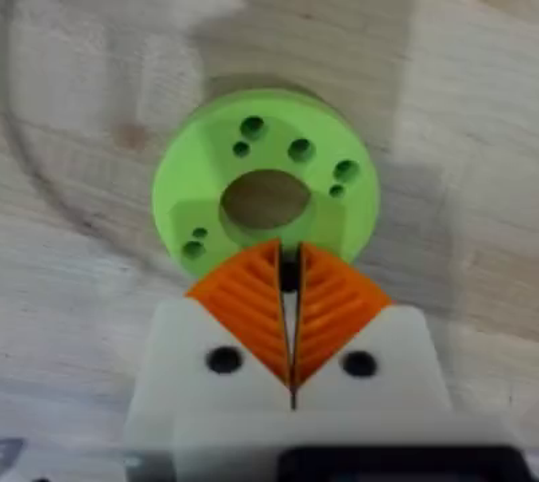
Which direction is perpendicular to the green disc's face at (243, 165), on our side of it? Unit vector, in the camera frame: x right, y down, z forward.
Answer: x=0.03, y=0.52, z=-0.85
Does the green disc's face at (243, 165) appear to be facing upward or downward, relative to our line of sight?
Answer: Downward.
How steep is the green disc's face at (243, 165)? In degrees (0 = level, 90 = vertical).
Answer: 1 deg.
